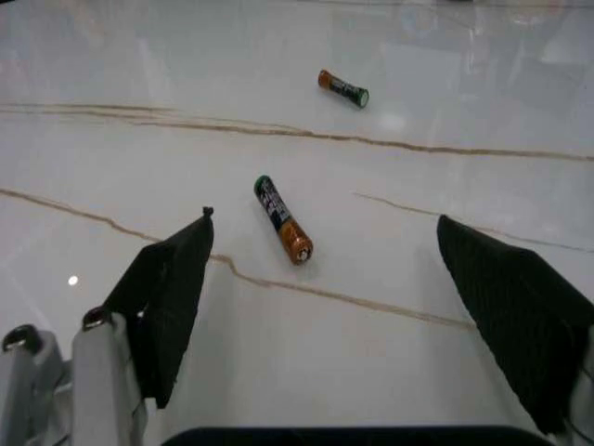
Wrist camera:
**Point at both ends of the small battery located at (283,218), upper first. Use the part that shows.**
(259,177) and (308,259)

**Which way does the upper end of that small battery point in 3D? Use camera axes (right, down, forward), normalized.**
x=-0.48, y=-0.58, z=0.65

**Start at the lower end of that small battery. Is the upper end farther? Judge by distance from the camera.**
yes

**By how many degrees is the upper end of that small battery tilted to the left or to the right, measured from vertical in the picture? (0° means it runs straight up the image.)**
left by 31 degrees

